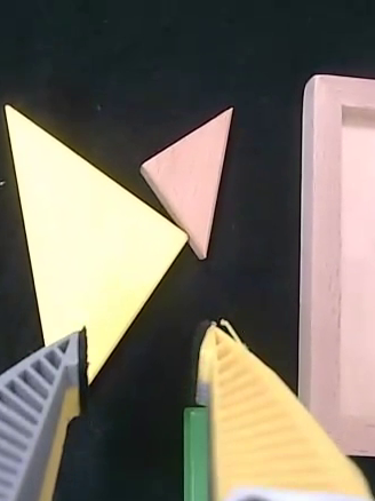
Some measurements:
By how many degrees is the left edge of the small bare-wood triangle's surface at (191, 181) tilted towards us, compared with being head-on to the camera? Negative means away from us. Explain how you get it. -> Normal (right, down, forward): [0.24, -0.15, -0.96]
Result: 15
